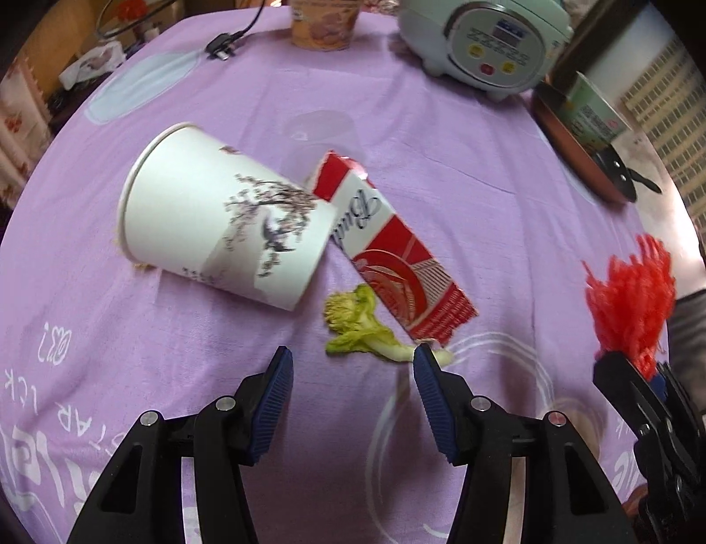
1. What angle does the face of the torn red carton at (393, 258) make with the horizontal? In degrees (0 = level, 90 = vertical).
59 degrees
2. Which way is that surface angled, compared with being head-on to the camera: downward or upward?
down
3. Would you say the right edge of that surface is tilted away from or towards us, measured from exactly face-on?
towards
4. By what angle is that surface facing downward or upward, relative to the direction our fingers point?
8 degrees down
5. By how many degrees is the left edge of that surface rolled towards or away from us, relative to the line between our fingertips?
33 degrees away
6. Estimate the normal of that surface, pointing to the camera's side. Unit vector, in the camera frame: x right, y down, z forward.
(-0.55, 0.30, -0.78)
